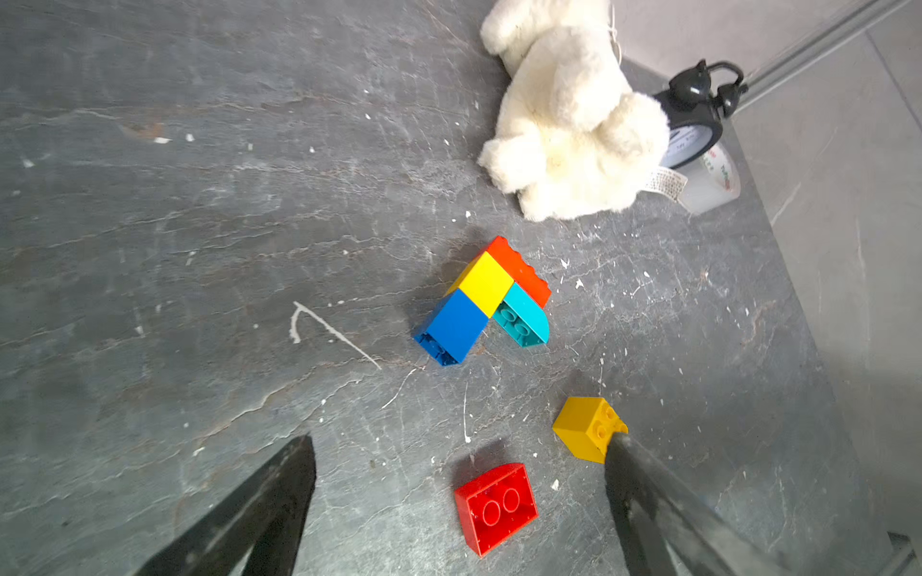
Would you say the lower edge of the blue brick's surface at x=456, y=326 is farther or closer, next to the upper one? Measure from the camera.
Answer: closer
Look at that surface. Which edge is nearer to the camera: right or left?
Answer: left
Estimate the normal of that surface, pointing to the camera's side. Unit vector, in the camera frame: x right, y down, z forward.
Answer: [0.40, -0.27, -0.87]
